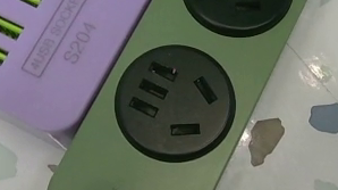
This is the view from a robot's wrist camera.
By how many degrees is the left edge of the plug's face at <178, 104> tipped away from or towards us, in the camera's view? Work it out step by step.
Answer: Normal (right, down, forward): x=-0.03, y=-0.32, z=-0.95
Result: away by 1 degree
